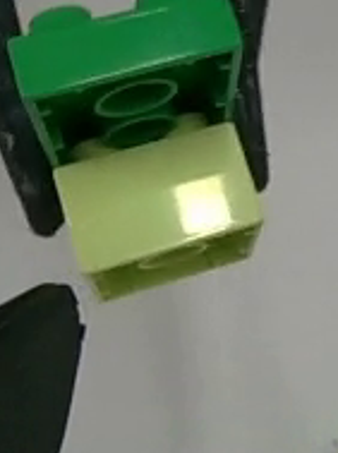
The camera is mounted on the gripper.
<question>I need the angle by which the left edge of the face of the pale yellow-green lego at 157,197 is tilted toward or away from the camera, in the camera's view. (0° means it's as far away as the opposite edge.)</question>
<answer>0 deg</answer>
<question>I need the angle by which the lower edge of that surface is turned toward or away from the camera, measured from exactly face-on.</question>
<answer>Toward by 3 deg</answer>
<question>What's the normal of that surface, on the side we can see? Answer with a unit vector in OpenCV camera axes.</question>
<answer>(0.01, -0.03, -1.00)</answer>
